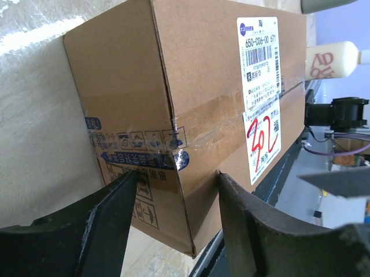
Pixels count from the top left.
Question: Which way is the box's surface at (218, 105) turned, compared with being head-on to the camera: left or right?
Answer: Right

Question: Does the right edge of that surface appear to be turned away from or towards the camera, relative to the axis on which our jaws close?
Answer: Away

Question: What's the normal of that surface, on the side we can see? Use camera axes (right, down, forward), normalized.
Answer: (0.75, 0.09, -0.65)

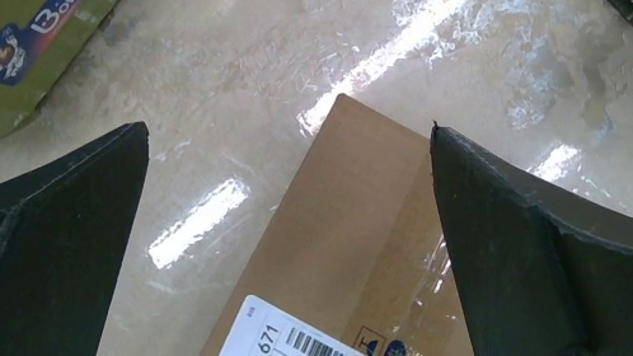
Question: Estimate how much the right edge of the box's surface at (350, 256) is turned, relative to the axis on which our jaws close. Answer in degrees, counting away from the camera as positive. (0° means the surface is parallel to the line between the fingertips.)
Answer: -3

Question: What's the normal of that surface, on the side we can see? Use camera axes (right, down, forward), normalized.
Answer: (-0.03, 0.00, -1.00)

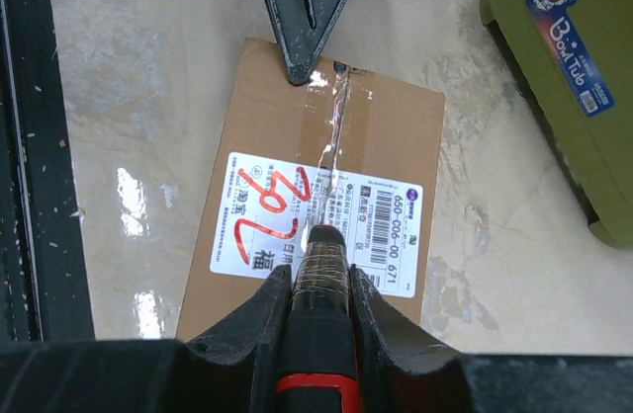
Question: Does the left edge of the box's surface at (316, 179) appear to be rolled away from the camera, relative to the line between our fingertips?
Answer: No

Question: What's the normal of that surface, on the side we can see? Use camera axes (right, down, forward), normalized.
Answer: (0.18, -0.19, -0.97)

